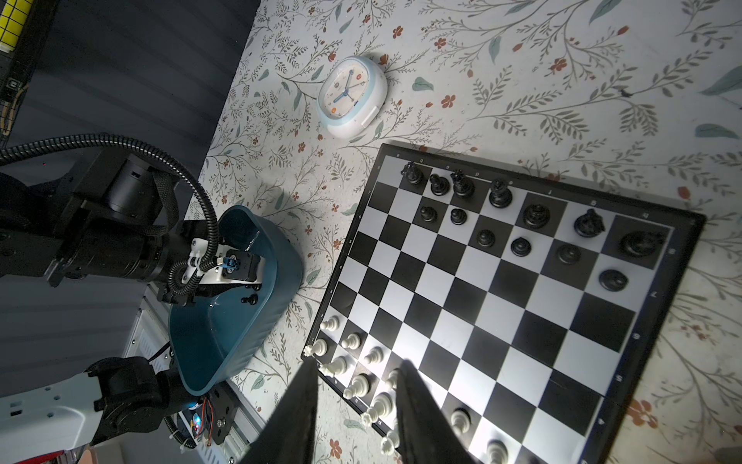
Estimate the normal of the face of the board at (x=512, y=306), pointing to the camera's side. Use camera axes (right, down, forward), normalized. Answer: [-0.46, -0.17, -0.87]
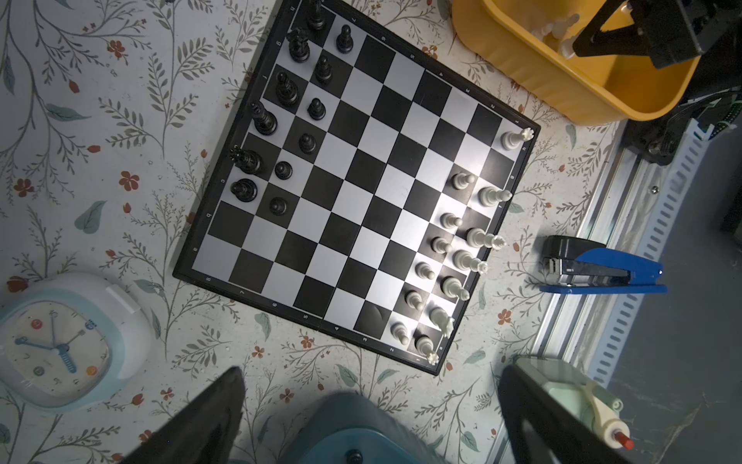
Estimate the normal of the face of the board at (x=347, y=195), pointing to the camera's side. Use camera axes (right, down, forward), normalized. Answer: [0.16, 0.08, -0.98]
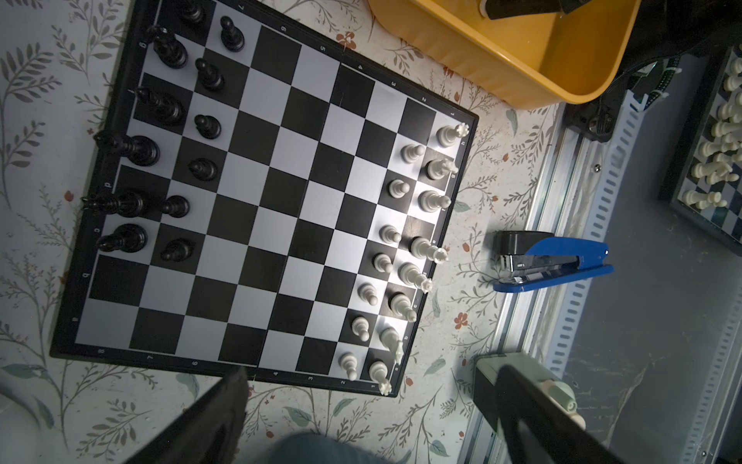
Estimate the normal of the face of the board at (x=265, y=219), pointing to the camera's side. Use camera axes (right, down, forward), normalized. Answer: [0.26, 0.12, -0.96]
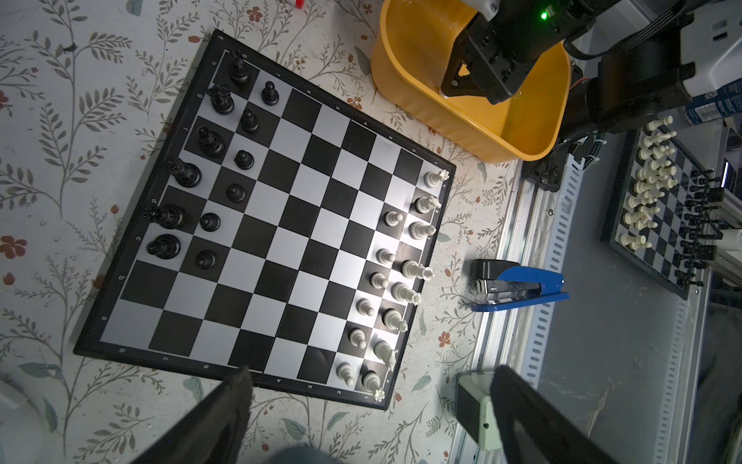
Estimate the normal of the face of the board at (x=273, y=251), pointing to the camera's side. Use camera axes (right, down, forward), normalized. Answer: [0.34, -0.02, -0.94]
